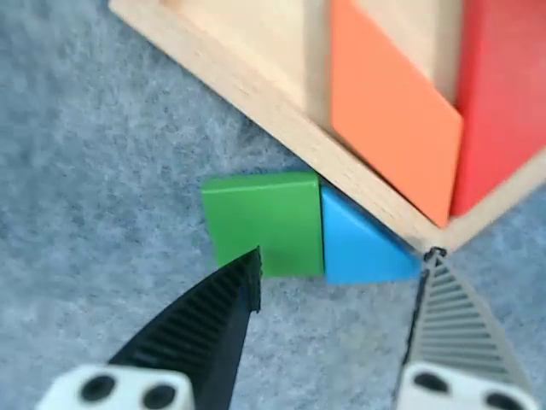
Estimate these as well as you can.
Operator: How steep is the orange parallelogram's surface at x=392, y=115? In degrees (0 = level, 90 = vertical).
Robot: 1 degree
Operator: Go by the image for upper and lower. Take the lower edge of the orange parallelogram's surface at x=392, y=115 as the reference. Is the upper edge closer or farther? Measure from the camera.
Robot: Closer
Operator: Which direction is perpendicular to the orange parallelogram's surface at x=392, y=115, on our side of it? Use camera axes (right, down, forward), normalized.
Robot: [-0.05, 0.44, -0.90]
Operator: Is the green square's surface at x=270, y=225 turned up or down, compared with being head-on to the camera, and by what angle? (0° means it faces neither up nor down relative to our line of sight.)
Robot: Down by 32 degrees
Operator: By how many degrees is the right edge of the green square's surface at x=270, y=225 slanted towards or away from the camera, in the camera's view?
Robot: Towards by 4 degrees
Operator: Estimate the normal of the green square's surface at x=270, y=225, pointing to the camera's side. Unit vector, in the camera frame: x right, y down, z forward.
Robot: [-0.05, 0.48, -0.88]
